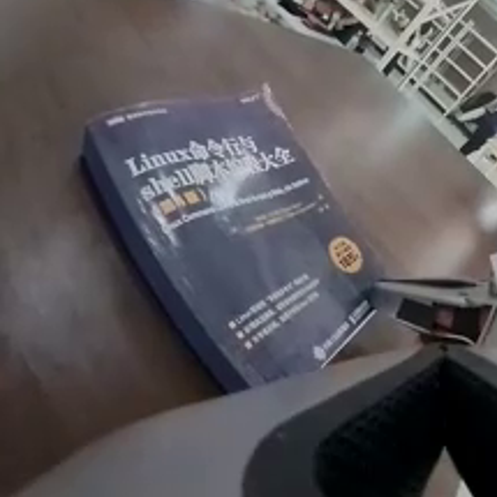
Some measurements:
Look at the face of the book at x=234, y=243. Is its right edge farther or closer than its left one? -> farther
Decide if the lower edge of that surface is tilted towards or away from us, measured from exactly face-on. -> towards
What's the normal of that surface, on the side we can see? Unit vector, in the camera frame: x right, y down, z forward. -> (0.36, -0.45, -0.82)
